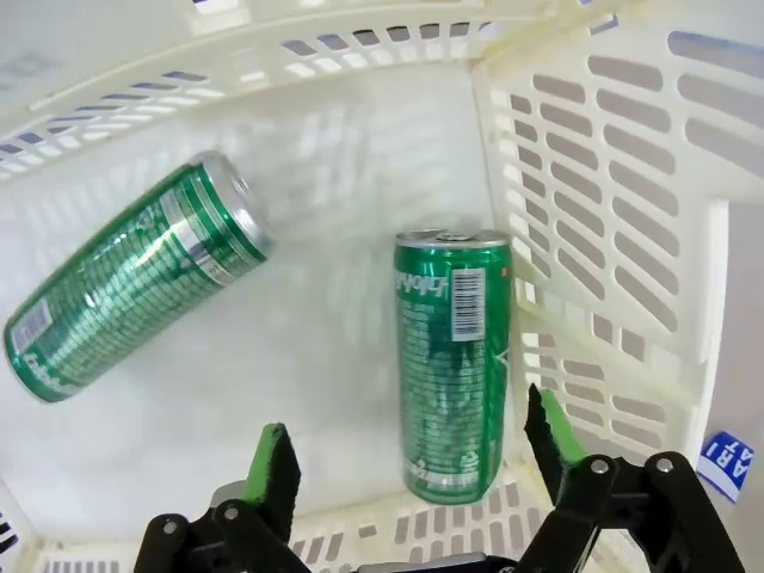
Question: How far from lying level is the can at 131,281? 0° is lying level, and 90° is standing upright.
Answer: 1°

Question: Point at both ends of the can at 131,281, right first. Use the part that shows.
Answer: 249,189 and 23,384

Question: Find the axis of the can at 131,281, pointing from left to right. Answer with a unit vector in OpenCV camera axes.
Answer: (0.83, -0.56, 0.00)

